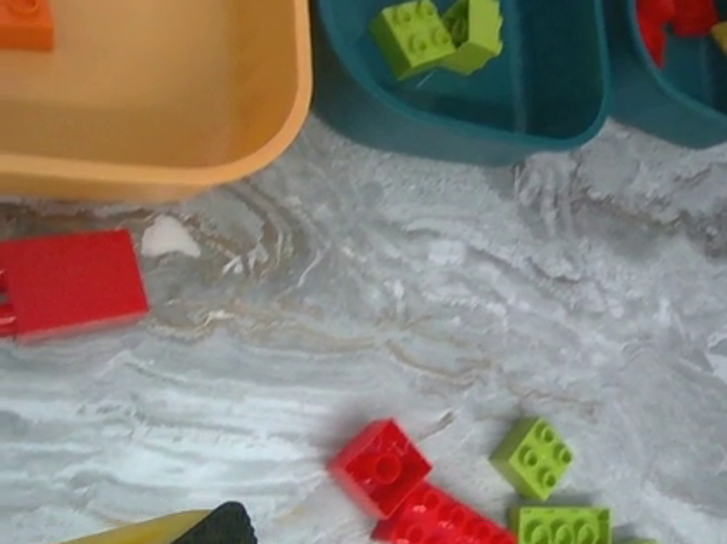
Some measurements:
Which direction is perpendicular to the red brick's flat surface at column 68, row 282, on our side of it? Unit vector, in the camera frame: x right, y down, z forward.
[0.39, -0.20, -0.90]
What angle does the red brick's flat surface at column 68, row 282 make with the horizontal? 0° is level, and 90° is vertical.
1 degree
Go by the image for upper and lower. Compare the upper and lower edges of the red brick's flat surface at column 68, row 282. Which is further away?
Upper
